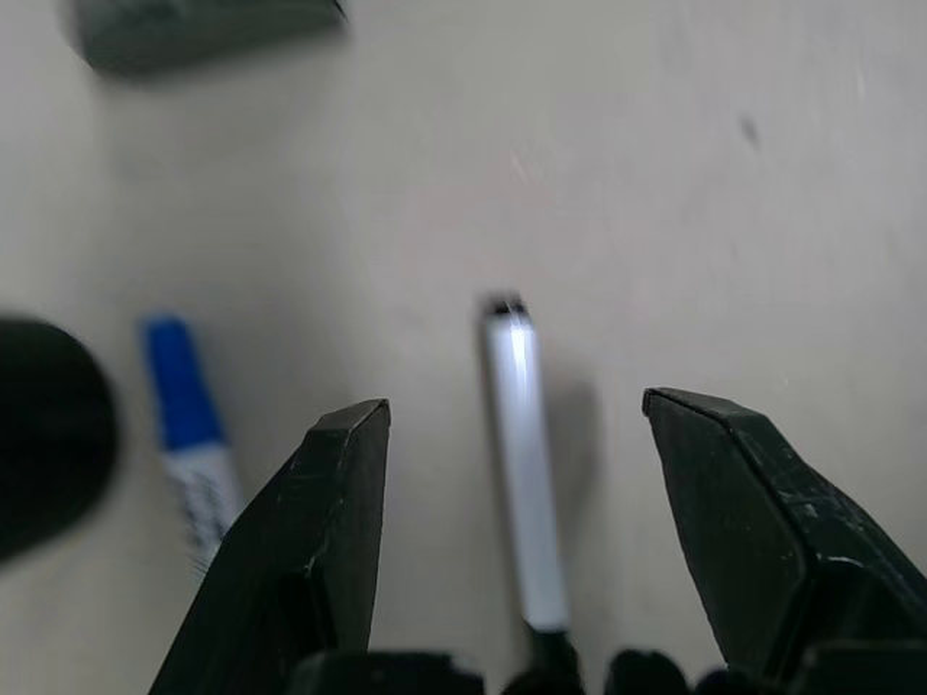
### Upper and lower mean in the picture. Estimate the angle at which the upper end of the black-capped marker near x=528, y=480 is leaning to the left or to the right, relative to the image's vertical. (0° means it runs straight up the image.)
left by 7 deg

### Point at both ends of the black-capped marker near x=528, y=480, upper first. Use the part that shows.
x=504, y=295 and x=556, y=693

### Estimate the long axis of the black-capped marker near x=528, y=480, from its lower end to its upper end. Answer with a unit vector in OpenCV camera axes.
x=-0.13, y=-0.99, z=-0.02

